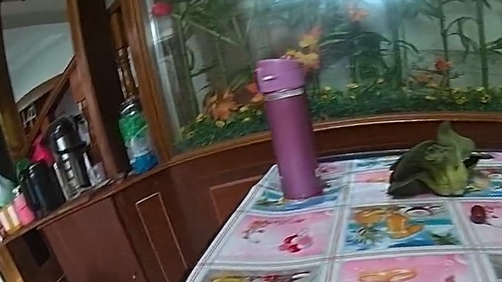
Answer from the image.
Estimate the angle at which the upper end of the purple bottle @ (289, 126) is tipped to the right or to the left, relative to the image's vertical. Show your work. Ends: upper (276, 56); lower (304, 198)
Result: 11 degrees left
